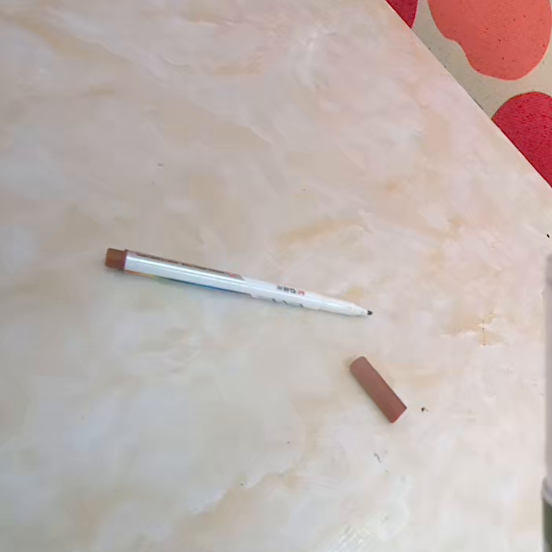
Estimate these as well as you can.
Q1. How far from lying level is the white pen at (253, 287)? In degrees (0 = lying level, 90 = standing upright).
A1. 1°

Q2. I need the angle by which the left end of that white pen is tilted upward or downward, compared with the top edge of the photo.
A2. 13° upward

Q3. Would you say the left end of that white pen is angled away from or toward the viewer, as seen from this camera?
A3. toward the viewer

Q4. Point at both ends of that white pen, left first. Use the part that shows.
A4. (105, 254) and (371, 313)

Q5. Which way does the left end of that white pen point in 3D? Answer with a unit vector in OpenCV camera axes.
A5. x=-0.96, y=-0.21, z=-0.16

